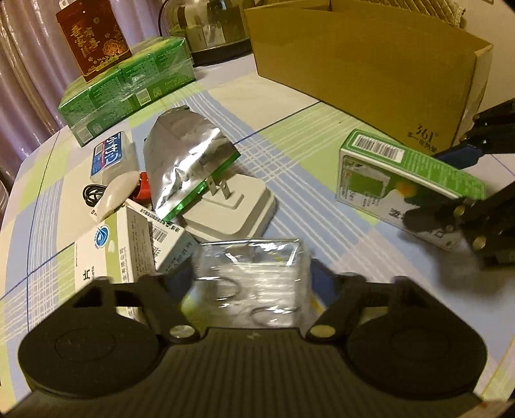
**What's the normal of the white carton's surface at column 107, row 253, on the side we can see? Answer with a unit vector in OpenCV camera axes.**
(-0.27, -0.41, -0.87)

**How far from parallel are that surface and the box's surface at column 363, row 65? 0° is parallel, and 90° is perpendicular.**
80°

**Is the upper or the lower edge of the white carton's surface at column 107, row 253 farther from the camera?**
The upper edge

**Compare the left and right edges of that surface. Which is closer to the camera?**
The right edge

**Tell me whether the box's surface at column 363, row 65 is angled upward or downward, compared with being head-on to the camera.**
Downward

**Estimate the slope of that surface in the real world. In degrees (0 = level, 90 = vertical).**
88°

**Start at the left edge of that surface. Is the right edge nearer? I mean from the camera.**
Yes

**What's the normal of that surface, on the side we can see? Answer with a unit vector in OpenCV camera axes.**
(-0.80, 0.56, -0.21)

